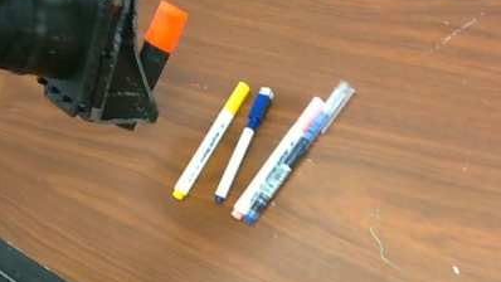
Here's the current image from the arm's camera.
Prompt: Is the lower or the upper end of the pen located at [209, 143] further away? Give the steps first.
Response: Ends: upper [246, 83]; lower [176, 198]
Axis, lower to upper (right, down, forward): x=0.51, y=-0.82, z=0.25
Result: upper

